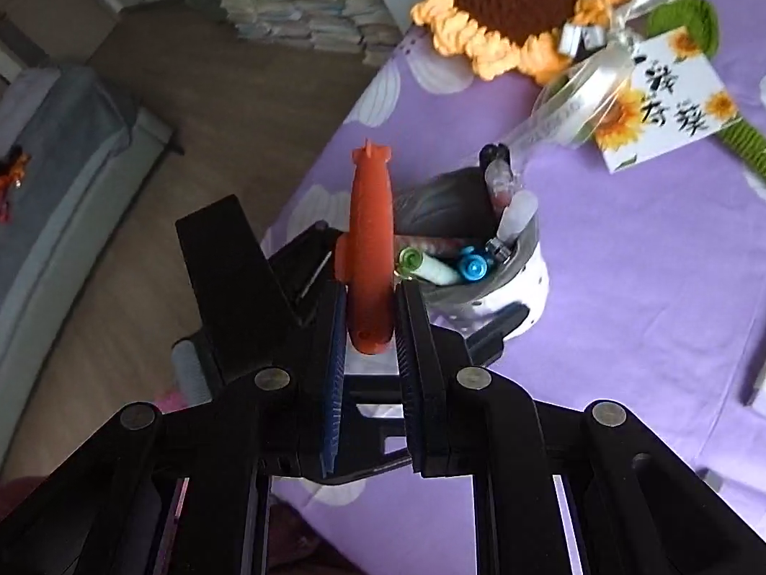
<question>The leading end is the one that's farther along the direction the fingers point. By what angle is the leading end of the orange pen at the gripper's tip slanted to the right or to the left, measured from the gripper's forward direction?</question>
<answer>right by 1 degree</answer>
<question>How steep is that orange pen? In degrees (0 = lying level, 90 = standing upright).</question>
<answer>5 degrees</answer>
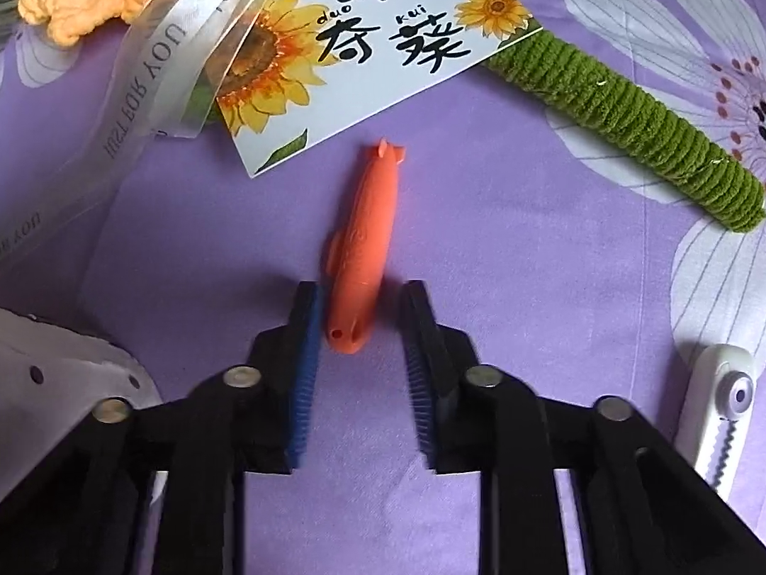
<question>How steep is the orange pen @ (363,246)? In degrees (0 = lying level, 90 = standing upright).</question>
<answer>0 degrees</answer>
